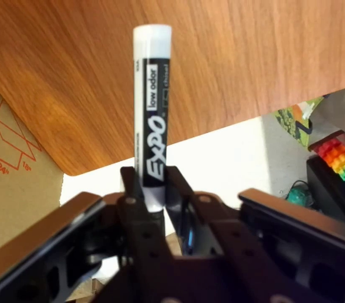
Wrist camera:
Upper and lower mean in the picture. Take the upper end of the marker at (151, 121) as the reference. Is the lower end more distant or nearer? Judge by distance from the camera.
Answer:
More distant.
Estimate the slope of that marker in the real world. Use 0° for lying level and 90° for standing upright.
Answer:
29 degrees.
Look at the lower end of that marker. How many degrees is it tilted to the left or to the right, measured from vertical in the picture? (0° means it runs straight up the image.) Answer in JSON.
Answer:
{"direction": "right", "degrees": 1}
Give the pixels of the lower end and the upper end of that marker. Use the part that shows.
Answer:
(153, 213) and (150, 24)
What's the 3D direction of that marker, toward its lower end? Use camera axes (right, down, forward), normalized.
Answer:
x=0.00, y=0.97, z=0.24
